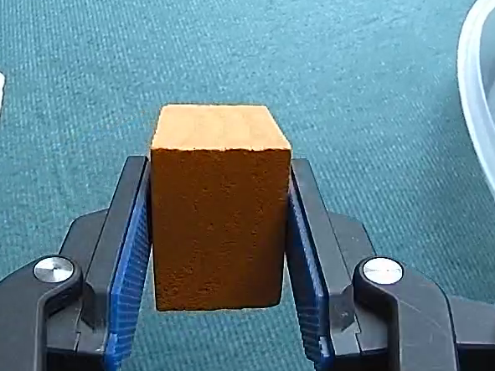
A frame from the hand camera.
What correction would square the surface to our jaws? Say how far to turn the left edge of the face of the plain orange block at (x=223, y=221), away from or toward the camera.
0°

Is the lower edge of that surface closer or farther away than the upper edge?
farther away

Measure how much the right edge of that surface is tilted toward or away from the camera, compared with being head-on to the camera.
away from the camera by 2°

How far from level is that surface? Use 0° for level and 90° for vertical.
49°

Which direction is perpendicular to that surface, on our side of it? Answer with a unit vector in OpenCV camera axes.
x=0.08, y=0.37, z=-0.93

